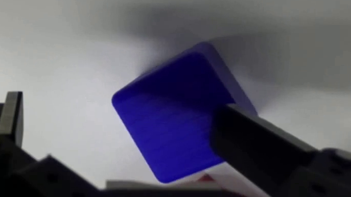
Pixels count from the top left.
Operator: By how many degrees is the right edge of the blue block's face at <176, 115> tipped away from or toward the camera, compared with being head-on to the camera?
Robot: 6° toward
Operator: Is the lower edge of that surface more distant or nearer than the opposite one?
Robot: more distant
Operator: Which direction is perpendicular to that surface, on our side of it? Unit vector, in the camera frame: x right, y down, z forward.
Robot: (-0.11, 0.19, -0.98)
